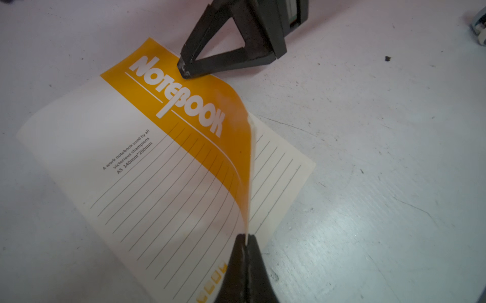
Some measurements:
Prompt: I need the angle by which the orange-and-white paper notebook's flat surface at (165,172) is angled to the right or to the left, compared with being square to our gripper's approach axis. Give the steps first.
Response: Normal (right, down, forward): (0.03, -0.31, -0.95)
Fingers: (0.01, -0.46, 0.89)
Result: 4 degrees right

